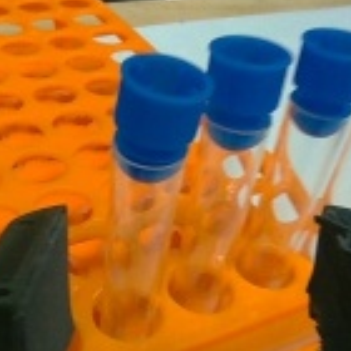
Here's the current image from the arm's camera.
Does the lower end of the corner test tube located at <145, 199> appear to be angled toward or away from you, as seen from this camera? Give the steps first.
Ends: lower <127, 340>; upper <163, 55>
Axis, upper to lower (right, down, forward): x=-0.13, y=0.75, z=0.65
Result: away
